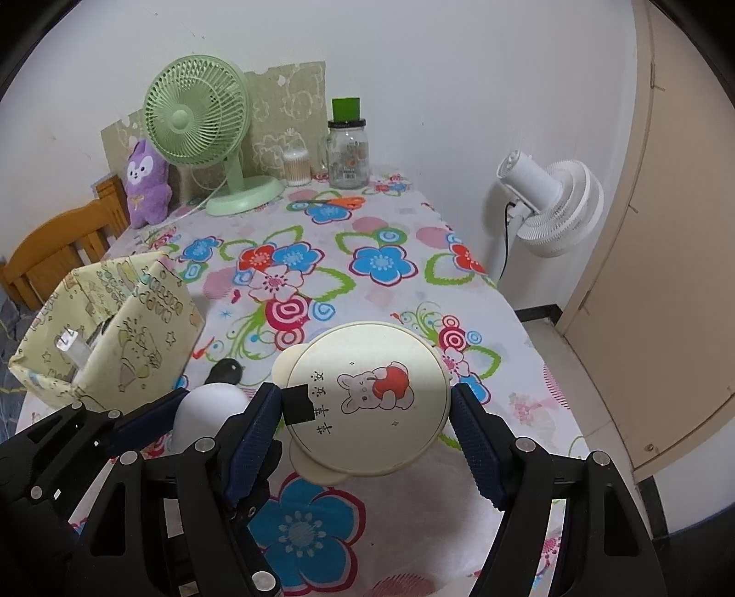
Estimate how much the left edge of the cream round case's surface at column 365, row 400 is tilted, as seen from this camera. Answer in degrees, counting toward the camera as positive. -5
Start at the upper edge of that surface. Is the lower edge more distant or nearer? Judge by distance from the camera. nearer
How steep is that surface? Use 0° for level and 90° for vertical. 8°
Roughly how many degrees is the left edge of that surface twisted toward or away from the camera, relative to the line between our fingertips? away by 5°
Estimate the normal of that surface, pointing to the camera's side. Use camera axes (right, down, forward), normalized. x=-0.07, y=-0.64, z=-0.76
